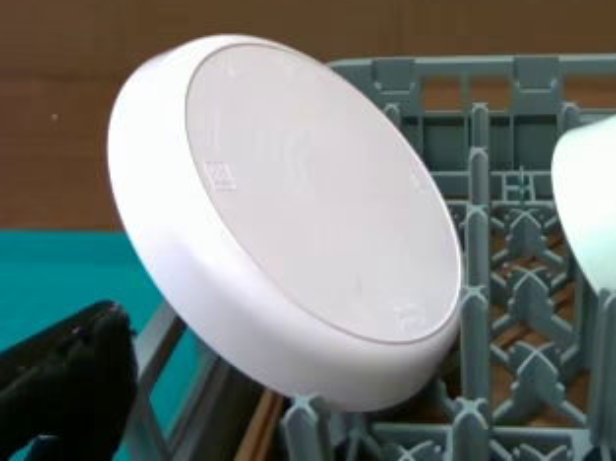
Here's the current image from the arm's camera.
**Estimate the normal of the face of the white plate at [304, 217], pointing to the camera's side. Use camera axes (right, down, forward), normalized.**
[0.63, -0.51, -0.59]

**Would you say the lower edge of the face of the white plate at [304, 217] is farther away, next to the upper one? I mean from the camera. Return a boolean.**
false

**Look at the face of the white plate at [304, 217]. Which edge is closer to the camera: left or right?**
left

